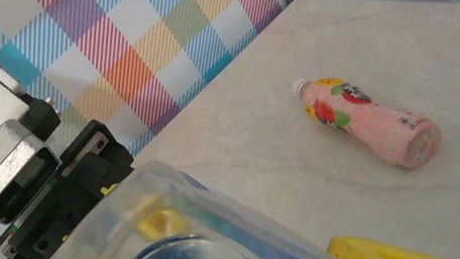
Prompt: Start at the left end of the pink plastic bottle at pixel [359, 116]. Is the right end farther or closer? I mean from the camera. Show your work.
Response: Ends: right [433, 156]; left [296, 82]
Axis, left to right (right, down, forward): (0.51, 0.45, -0.73)
Result: closer

